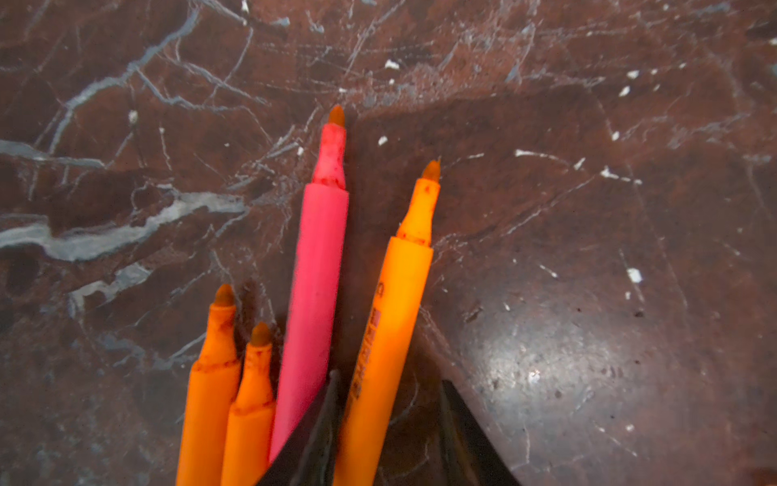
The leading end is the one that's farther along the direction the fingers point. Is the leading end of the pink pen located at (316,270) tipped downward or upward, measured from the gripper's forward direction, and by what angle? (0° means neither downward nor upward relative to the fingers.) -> Up by 62 degrees.
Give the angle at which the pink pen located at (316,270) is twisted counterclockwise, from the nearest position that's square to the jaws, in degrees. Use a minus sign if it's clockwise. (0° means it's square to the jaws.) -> -9
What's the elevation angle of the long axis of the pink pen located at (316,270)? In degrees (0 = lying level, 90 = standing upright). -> 2 degrees.
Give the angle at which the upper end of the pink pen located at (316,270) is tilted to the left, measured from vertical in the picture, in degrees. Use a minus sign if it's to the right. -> -8
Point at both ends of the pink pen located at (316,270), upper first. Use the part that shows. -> (339,106) and (290,461)
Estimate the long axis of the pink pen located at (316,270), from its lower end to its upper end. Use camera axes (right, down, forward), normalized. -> x=0.14, y=-0.99, z=0.03
